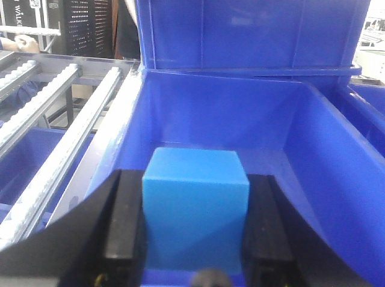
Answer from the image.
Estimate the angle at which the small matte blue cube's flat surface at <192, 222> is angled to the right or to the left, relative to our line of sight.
left by 1 degree
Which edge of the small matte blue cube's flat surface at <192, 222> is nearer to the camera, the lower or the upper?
upper
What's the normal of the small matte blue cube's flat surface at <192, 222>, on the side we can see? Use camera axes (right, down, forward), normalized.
[-0.01, 0.39, -0.92]
